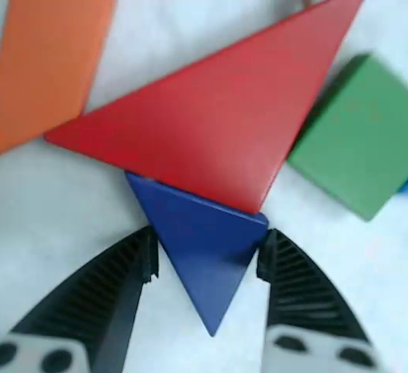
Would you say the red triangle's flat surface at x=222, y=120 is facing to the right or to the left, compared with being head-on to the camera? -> Right.
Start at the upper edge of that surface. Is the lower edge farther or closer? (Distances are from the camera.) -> Farther.
